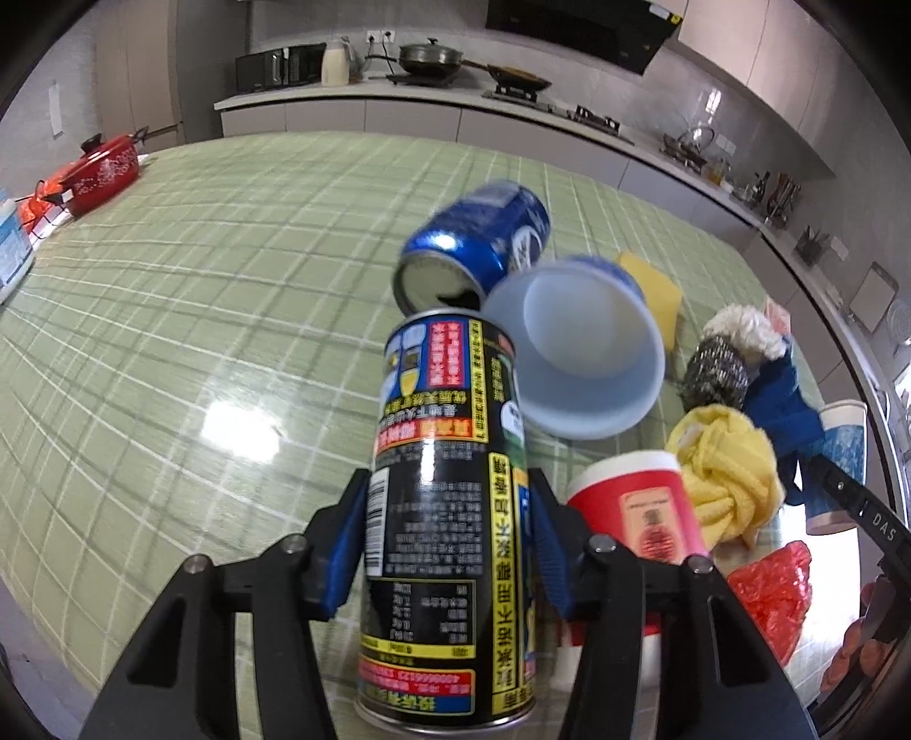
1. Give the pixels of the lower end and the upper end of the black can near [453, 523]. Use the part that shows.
[449, 733] and [454, 307]
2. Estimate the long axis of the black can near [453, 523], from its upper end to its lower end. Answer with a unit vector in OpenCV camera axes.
x=0.00, y=0.82, z=-0.57
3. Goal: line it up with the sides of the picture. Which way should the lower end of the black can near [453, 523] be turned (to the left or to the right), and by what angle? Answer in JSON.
{"turn": "right", "degrees": 1}
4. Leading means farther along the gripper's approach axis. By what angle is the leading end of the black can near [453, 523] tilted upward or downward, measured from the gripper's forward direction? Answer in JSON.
{"direction": "up", "degrees": 43}
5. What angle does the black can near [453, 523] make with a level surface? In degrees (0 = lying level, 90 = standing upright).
2 degrees
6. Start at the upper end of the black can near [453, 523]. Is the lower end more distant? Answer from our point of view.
no
